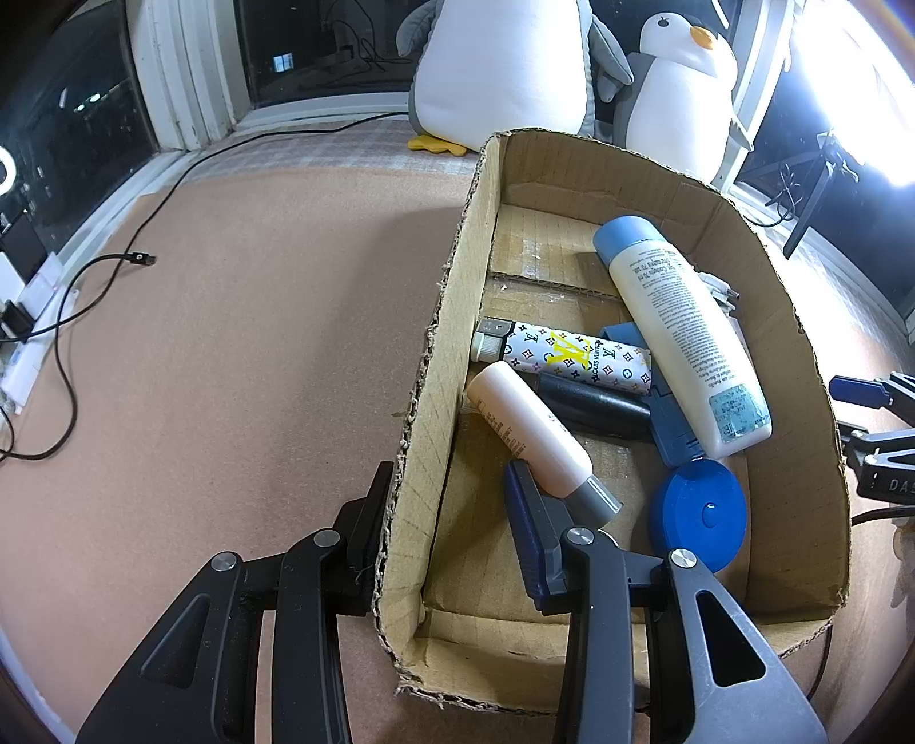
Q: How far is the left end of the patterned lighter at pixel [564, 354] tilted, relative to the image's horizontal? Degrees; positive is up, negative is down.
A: 12
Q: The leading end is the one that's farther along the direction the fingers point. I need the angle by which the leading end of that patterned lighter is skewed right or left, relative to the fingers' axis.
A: Left by 72°
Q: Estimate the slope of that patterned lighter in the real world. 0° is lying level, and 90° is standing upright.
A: 9°
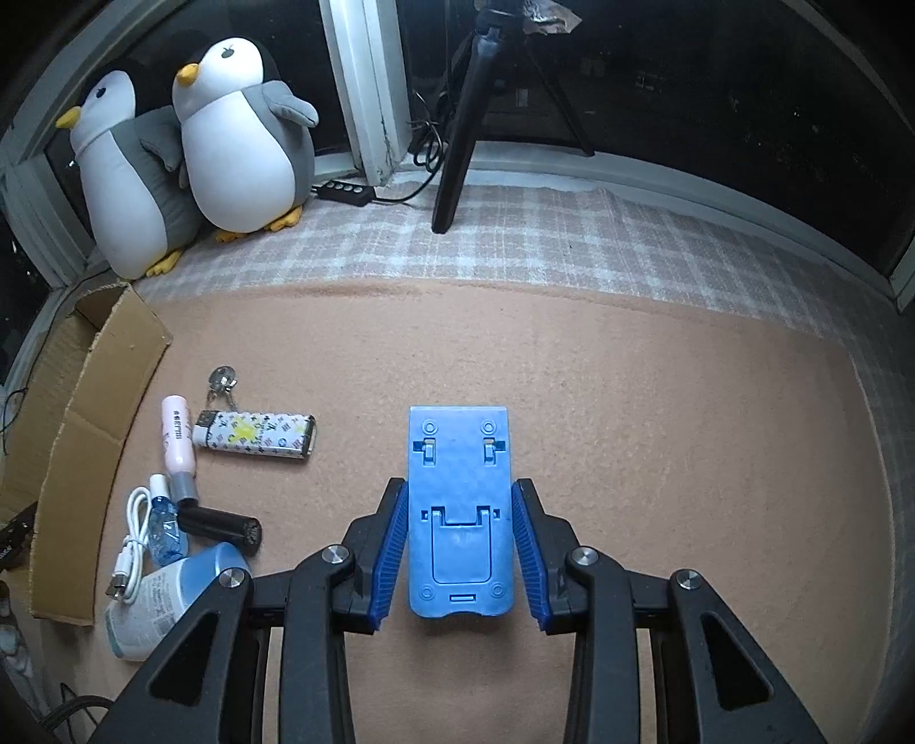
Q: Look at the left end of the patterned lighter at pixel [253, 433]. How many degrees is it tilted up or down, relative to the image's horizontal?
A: Up by 5°
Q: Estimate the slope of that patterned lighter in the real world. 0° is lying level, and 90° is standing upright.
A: 0°
